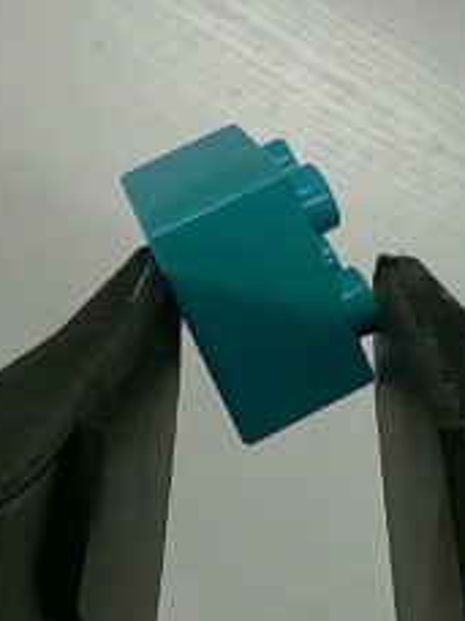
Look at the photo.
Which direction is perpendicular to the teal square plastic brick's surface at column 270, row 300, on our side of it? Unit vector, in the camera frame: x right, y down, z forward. [0.15, 0.43, -0.89]
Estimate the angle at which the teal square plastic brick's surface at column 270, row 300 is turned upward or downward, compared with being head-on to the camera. down by 25°
